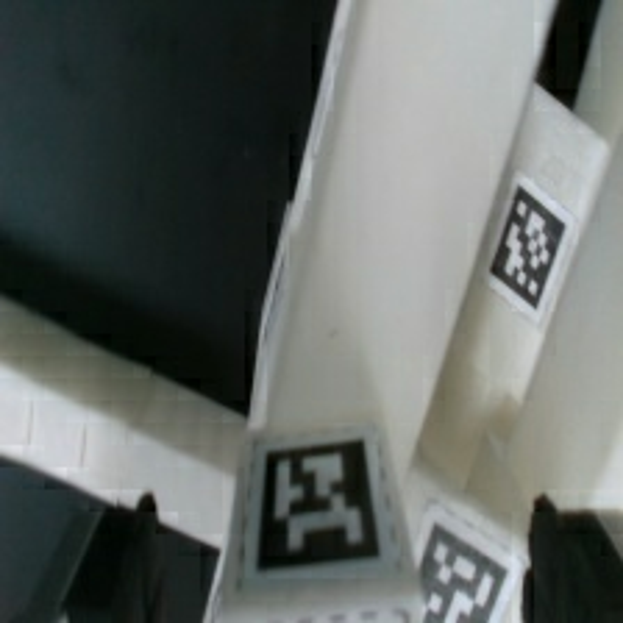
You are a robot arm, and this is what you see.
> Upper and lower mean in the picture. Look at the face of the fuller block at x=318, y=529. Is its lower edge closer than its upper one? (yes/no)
Yes.
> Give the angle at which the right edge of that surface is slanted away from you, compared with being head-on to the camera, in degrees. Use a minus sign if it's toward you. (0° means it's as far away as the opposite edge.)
-5
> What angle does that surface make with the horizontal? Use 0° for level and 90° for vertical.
89°.
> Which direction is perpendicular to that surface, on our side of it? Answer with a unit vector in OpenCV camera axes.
(-0.06, -0.93, -0.36)
